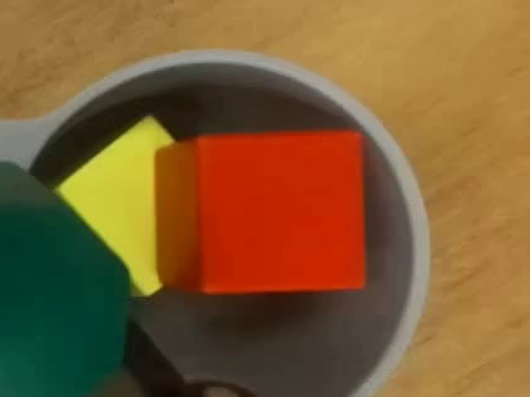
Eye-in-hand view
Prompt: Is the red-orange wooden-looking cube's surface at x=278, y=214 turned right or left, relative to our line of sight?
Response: right

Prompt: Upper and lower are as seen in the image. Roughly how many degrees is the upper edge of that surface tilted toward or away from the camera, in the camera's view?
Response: away by 1 degree

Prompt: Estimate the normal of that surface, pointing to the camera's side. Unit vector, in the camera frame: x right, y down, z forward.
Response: (0.39, -0.03, -0.92)

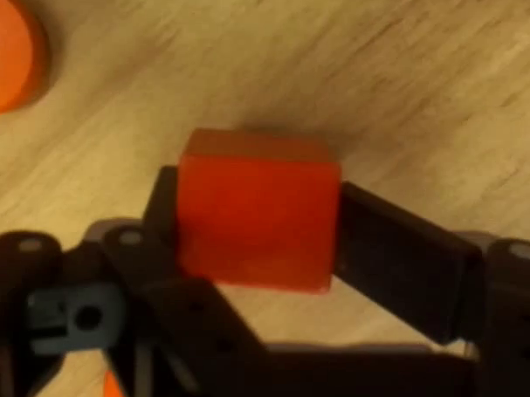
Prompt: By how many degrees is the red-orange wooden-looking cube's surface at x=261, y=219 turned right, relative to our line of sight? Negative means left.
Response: -1

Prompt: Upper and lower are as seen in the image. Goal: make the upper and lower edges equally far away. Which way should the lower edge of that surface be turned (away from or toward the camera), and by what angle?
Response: turn it toward the camera by 16 degrees

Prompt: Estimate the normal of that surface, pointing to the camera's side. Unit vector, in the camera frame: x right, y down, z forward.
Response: (0.00, 0.25, -0.97)

